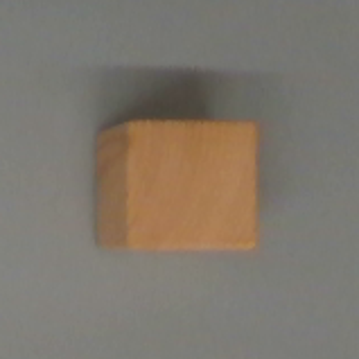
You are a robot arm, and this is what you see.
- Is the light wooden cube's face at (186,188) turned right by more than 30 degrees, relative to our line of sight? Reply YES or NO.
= NO
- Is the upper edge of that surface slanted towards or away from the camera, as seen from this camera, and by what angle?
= 1 degree away
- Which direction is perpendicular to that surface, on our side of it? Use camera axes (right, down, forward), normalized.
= [0.29, -0.03, -0.96]
